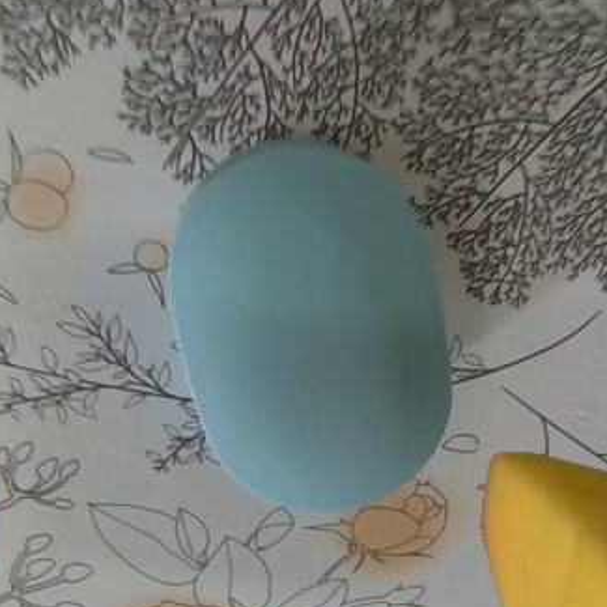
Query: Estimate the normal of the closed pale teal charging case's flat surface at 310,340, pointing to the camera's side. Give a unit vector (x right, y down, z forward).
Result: (0.07, 0.31, -0.95)
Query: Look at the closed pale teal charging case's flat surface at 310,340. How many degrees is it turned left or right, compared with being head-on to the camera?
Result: right by 5 deg
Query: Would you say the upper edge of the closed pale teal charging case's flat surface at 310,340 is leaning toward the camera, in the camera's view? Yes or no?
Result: yes
